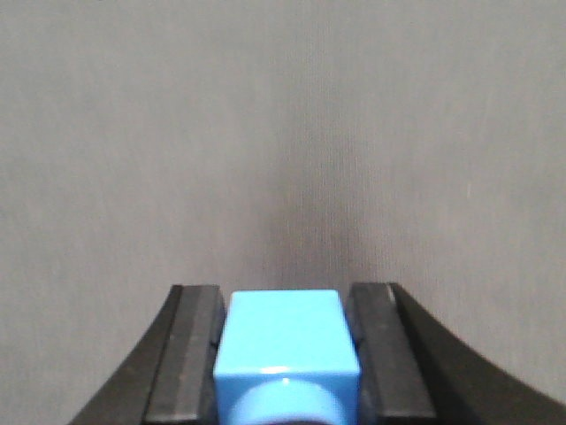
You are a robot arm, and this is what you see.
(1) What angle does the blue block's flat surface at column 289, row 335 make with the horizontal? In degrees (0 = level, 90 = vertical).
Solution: 40°
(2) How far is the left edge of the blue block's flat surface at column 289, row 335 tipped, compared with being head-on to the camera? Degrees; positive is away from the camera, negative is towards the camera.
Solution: 0
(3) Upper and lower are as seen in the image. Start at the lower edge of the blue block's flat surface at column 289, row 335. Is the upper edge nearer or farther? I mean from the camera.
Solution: farther
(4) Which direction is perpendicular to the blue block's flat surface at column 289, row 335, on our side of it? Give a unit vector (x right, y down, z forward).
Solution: (-0.01, -0.92, -0.40)
